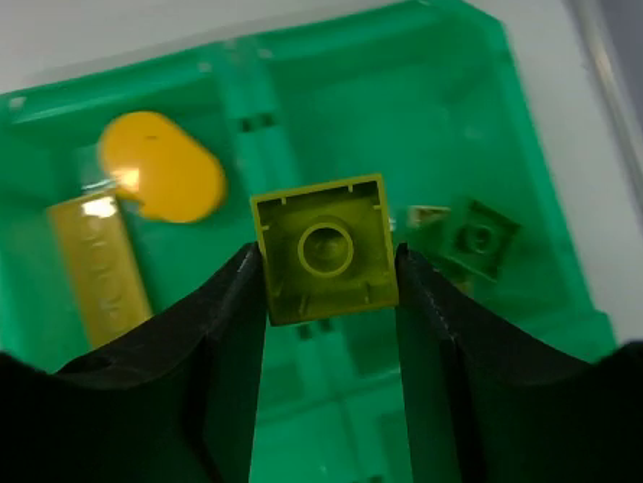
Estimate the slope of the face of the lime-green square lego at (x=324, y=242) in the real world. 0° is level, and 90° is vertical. 5 degrees
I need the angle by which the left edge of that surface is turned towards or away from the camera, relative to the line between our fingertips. Towards the camera by 6 degrees
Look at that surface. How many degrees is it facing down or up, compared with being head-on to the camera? Down by 3 degrees
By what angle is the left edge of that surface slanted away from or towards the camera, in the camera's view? Towards the camera by 5 degrees
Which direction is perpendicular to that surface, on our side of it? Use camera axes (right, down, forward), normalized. (0.07, 0.04, -1.00)
